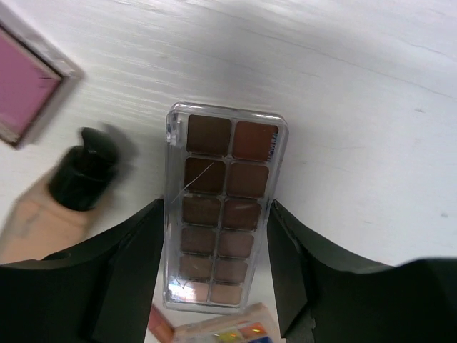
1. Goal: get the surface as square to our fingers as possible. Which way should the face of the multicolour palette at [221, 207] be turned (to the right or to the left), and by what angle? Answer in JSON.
{"turn": "left", "degrees": 1}
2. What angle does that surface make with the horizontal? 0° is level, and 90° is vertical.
3 degrees
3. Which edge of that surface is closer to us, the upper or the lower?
Upper
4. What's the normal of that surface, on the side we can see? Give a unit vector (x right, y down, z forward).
x=0.01, y=0.44, z=-0.90
